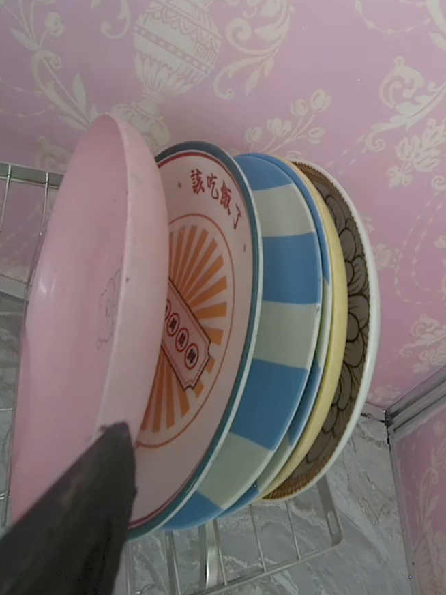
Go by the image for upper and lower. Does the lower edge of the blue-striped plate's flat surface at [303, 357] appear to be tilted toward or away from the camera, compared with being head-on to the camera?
Toward.
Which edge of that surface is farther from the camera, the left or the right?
Left.
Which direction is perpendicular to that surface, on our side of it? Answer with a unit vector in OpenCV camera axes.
[-0.68, -0.26, -0.69]
